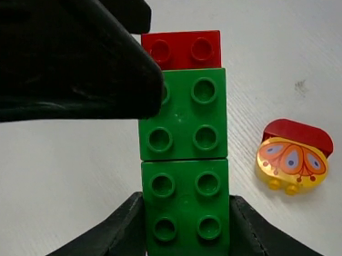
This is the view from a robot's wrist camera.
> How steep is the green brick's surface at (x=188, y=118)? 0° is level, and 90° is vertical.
22 degrees
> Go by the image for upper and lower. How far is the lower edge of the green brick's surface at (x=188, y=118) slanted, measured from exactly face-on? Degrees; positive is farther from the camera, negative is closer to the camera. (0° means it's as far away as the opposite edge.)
-3
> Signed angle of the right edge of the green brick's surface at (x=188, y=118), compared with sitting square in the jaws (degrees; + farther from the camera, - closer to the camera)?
2
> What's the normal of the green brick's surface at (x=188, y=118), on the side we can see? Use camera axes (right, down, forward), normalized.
x=-0.02, y=-0.03, z=-1.00
